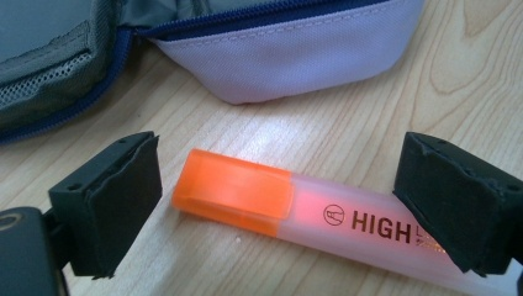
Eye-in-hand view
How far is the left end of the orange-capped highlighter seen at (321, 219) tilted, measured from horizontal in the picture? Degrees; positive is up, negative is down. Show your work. Ends: left (182, 169); right (517, 289)
Result: 20
